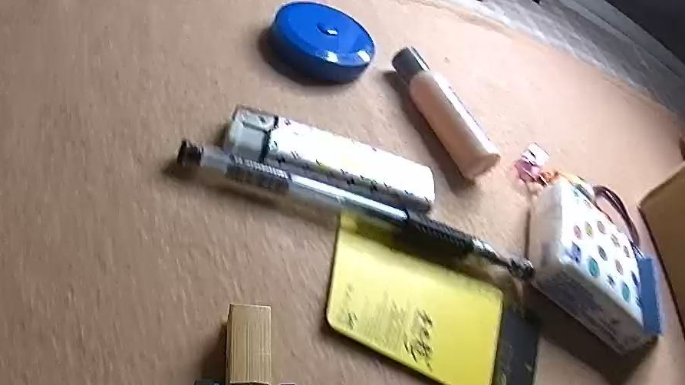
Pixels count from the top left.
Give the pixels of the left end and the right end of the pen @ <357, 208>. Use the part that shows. <178, 152> and <533, 273>
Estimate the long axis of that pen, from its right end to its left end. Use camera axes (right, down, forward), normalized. x=-0.92, y=-0.31, z=-0.24
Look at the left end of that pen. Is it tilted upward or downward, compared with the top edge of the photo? up
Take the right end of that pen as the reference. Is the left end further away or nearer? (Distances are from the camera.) nearer
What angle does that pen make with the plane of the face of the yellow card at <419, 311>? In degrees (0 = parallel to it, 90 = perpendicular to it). 2°
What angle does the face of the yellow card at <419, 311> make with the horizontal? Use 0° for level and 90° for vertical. 1°
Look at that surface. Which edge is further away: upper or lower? upper
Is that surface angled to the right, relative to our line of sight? yep
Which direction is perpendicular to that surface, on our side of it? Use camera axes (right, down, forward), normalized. x=0.41, y=-0.57, z=-0.72
